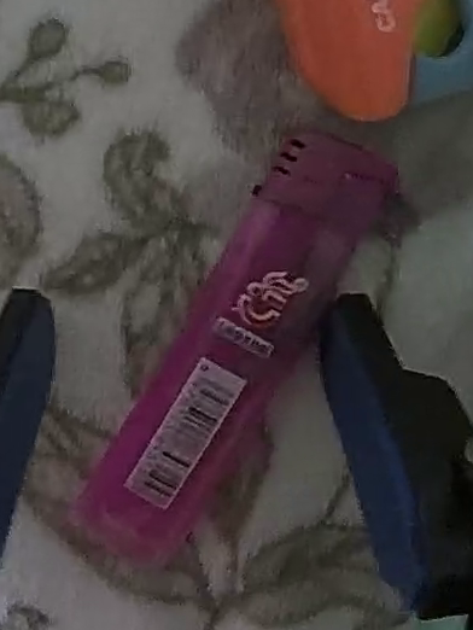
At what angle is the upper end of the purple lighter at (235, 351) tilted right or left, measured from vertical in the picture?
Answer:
Right by 31°
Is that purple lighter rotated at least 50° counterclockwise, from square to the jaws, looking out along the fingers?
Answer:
No
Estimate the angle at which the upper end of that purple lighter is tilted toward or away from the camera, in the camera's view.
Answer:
Toward by 7°
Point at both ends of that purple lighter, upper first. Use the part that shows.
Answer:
(355, 142) and (106, 551)
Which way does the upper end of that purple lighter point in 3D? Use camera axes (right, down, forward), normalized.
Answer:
x=0.51, y=-0.86, z=-0.07
